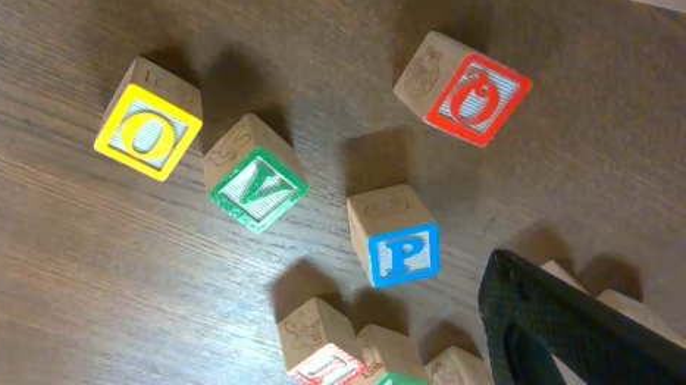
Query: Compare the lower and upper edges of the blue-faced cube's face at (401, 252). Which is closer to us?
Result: Upper.
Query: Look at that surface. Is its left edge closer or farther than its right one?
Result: Closer.
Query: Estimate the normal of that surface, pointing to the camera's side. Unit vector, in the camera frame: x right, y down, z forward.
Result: x=0.27, y=0.56, z=-0.78
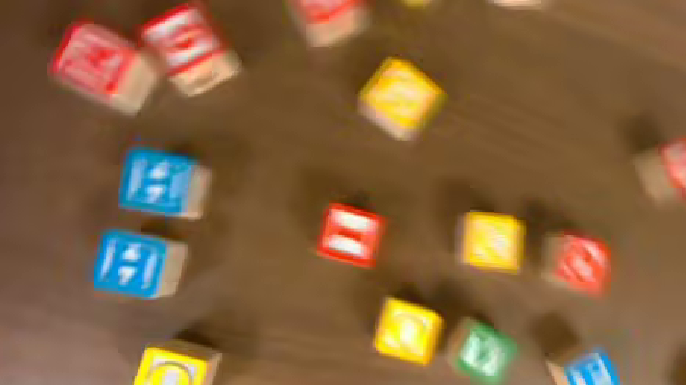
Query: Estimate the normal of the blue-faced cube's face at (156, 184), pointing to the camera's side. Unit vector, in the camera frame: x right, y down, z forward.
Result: x=-0.05, y=-0.14, z=-0.99
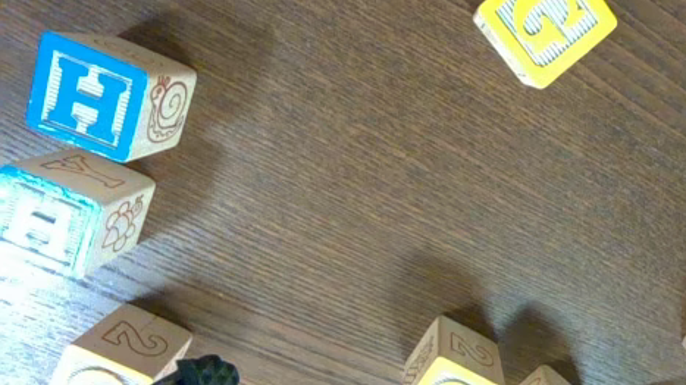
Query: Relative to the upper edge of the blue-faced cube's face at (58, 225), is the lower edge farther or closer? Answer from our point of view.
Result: Farther.
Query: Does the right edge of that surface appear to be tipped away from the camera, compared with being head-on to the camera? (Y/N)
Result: N
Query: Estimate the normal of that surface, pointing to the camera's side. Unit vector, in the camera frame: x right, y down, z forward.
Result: x=-0.19, y=0.26, z=-0.95
